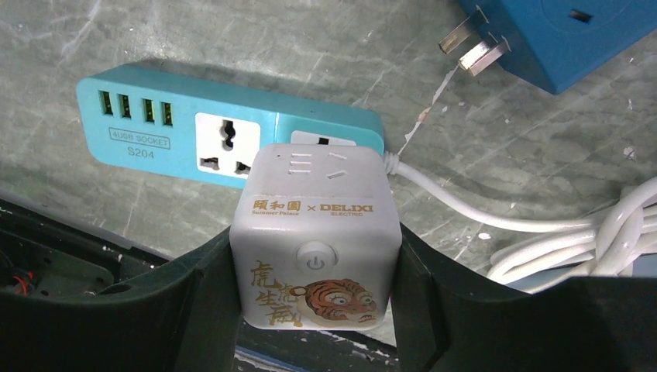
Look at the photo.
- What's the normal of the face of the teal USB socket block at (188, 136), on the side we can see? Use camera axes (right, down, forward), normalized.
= [-0.08, 0.50, -0.86]
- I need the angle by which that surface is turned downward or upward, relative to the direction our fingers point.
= upward by 20°
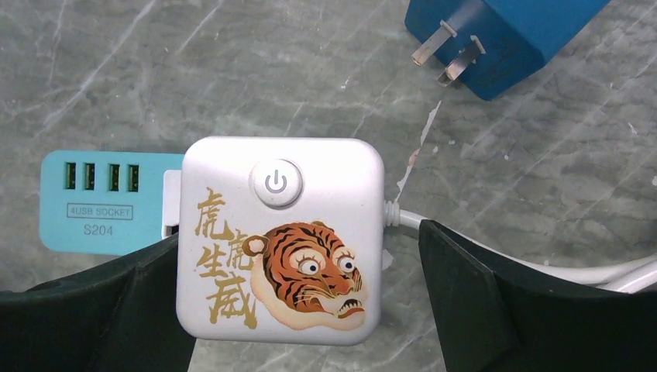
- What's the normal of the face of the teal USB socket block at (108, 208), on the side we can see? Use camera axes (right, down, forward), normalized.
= [-0.07, 0.01, -1.00]
